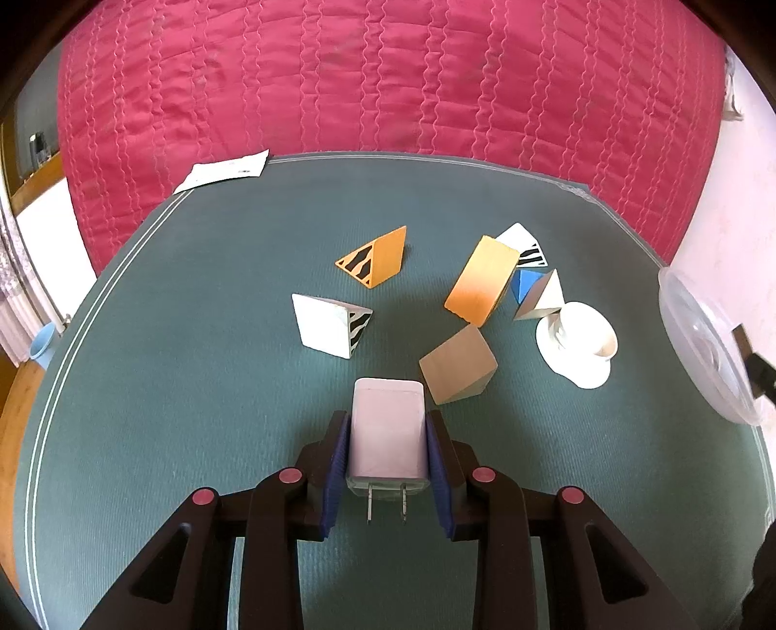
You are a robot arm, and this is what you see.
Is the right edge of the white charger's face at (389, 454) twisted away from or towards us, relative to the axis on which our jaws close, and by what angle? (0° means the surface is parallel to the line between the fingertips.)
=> 3° away from us
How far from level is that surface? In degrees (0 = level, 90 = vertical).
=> 8°
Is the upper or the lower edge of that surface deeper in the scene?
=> the upper edge
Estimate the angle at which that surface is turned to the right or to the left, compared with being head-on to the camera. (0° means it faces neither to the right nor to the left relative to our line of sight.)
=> 4° to the right
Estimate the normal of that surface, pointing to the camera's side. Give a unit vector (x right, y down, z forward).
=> (0.07, -0.60, -0.80)
